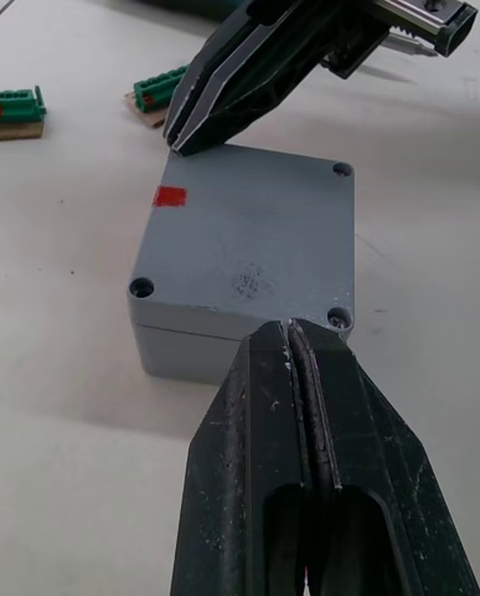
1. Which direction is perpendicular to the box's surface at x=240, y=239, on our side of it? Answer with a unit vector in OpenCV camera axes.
x=0.08, y=-0.51, z=-0.85
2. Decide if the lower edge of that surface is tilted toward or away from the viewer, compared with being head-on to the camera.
Toward
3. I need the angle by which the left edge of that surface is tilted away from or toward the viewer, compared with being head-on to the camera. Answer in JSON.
{"direction": "toward", "degrees": 6}
